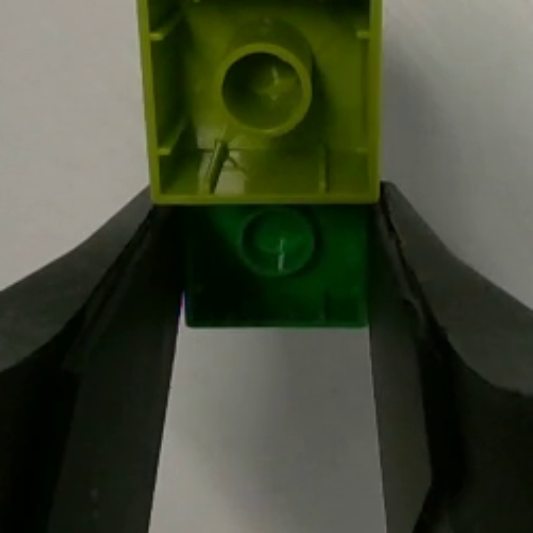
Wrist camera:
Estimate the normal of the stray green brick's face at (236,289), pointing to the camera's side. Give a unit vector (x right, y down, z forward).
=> x=-0.10, y=0.48, z=-0.87
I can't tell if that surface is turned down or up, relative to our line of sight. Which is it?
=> Down
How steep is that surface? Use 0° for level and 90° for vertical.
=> 15 deg
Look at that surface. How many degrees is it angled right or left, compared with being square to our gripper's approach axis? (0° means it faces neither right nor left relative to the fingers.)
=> 3 deg left
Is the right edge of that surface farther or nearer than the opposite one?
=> Nearer
